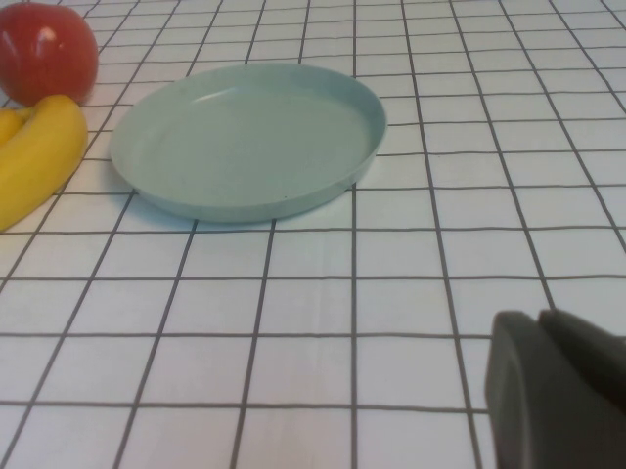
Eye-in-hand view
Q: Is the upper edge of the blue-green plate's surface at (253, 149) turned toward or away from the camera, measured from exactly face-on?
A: away from the camera
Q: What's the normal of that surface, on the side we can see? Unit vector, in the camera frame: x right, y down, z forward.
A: [-0.06, -0.75, -0.66]
